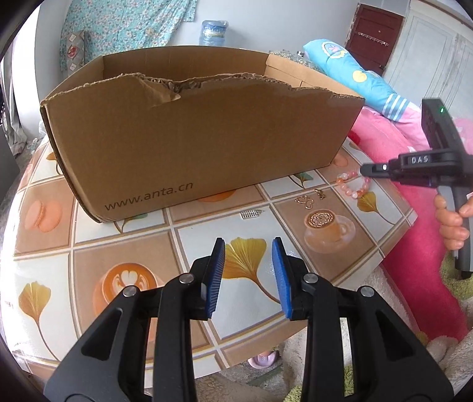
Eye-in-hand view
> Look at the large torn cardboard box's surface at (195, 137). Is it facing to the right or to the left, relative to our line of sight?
to the right
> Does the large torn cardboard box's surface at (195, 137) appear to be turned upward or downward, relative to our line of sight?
downward
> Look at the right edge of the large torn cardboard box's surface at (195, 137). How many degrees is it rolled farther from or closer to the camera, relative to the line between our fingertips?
28 degrees farther from the camera
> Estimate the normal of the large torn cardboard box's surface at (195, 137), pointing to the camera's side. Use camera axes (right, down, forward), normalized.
[0.44, 0.75, -0.49]
